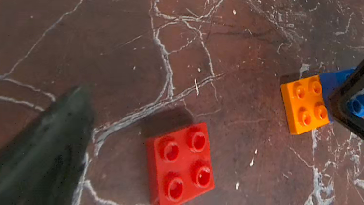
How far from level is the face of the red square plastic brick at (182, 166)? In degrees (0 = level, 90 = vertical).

2°.

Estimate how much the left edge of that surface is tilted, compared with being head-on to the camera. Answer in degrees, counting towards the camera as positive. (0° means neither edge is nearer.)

19

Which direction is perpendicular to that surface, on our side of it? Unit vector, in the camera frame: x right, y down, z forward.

x=0.32, y=-0.02, z=-0.95

